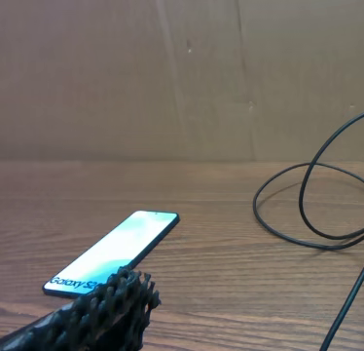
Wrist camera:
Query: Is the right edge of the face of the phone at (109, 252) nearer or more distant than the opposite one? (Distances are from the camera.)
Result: Nearer
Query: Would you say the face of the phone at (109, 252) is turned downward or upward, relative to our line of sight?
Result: Up
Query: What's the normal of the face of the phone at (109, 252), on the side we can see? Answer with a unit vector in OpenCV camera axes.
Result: x=-0.21, y=-0.90, z=-0.39
